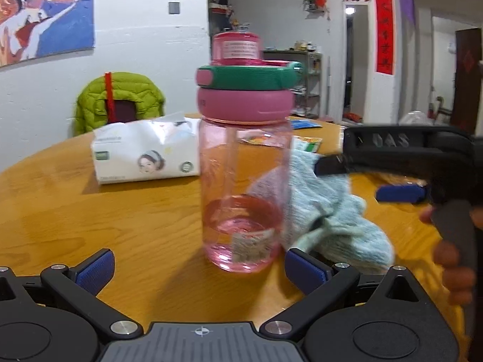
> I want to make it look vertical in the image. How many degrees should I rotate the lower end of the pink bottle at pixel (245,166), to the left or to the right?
Turn it to the right by 2°.
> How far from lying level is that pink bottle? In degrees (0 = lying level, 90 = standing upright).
87°.
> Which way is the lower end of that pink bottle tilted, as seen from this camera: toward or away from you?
Away from me.
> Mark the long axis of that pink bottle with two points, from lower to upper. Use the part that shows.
(239,272) and (246,60)
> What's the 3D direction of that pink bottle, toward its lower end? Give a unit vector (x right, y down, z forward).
x=-0.03, y=0.92, z=0.40
